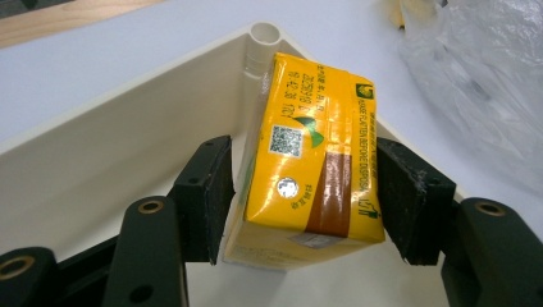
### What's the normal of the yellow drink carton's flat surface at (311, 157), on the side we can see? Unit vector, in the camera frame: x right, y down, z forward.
x=0.19, y=-0.34, z=-0.92

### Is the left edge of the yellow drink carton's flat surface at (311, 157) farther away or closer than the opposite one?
closer

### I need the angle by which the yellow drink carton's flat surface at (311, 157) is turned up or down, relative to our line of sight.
20° up

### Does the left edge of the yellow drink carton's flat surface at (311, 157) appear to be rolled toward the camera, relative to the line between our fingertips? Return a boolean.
true

